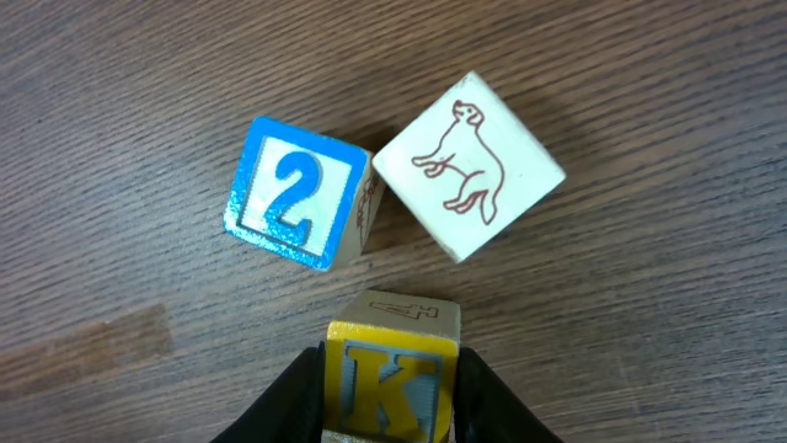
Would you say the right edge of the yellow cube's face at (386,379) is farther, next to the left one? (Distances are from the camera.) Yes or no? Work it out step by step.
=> Normal (right, down, forward): [-0.15, 0.02, -0.99]
Result: no
